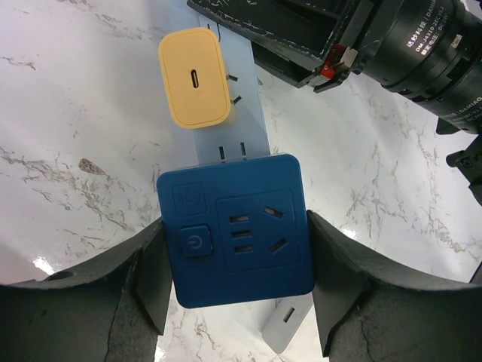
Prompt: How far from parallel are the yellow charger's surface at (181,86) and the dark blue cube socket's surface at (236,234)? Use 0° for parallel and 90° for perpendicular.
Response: 4 degrees.

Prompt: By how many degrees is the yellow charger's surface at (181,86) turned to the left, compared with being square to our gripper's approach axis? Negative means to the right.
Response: 1

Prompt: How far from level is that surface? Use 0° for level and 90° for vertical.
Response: 27 degrees.

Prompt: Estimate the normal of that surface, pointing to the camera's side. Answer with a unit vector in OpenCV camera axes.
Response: x=-0.03, y=0.14, z=-0.99

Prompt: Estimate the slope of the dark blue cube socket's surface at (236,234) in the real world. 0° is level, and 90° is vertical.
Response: 26 degrees.

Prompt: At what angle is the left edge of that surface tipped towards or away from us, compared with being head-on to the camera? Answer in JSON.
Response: {"direction": "away", "degrees": 2}

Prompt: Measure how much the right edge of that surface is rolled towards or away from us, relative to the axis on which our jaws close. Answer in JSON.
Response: {"direction": "none", "degrees": 0}

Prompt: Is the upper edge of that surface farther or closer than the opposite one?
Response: Closer.

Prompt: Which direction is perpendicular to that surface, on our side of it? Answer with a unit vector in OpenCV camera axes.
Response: x=-0.01, y=0.08, z=-1.00

